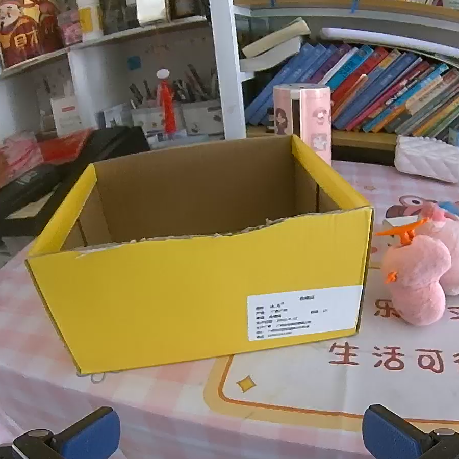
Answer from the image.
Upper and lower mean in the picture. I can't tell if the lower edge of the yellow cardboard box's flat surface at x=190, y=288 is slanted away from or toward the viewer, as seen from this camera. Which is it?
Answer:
Away
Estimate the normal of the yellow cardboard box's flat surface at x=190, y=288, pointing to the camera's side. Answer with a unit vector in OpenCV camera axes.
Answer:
(0.09, 0.44, -0.89)
